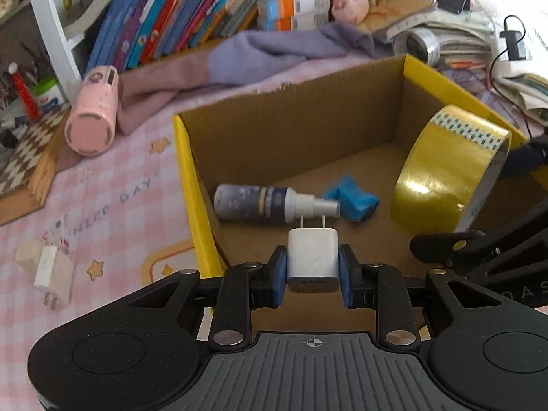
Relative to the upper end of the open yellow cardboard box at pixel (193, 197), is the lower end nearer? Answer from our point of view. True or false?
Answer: True
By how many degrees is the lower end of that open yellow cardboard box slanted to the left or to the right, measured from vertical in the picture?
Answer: 12° to the right
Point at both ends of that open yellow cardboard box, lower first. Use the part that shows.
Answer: (214, 277) and (178, 114)
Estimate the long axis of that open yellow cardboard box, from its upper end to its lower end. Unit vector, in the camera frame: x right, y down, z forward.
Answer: [0.35, 0.70, -0.62]
